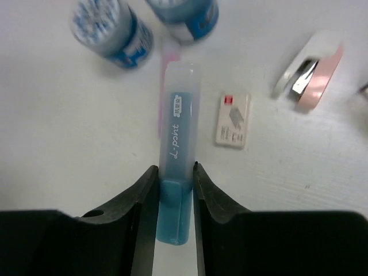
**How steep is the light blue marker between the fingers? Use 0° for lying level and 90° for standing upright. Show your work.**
Ends: upper (183, 62); lower (171, 244)
Axis, lower to upper (right, down, forward): x=0.06, y=-1.00, z=0.01
Up: x=-0.32, y=-0.06, z=-0.95
Result: 2°

